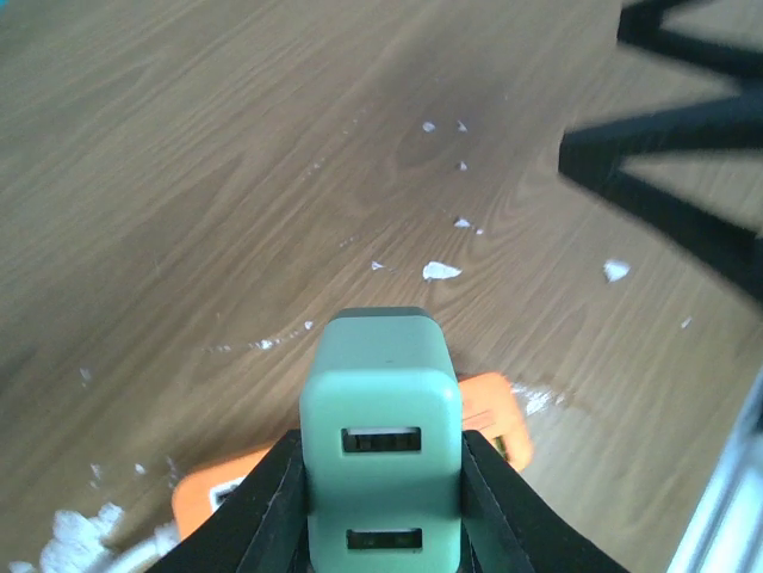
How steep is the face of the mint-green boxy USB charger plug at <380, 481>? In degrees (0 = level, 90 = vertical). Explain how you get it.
Normal (right, down, forward): (0.00, 0.15, -0.99)
Up: (0.25, -0.22, -0.94)
Result: 26°.
